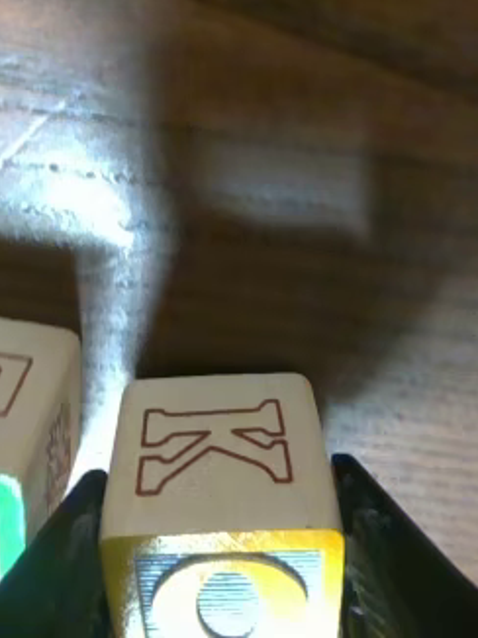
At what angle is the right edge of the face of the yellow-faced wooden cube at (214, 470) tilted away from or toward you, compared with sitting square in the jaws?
toward by 2°
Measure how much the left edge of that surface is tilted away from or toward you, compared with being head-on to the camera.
away by 2°
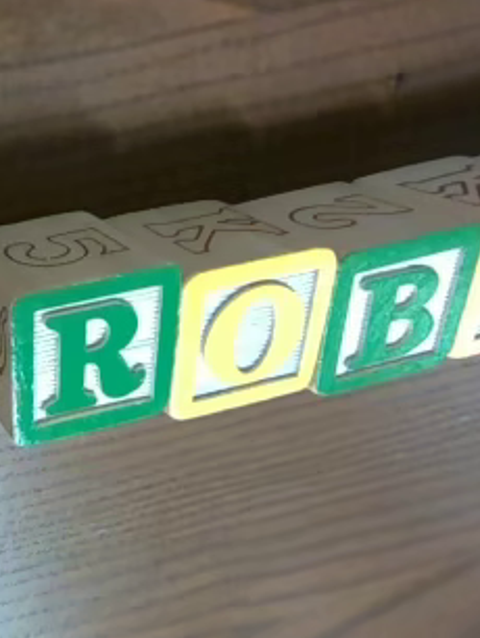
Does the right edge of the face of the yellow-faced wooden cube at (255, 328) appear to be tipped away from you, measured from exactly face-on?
yes
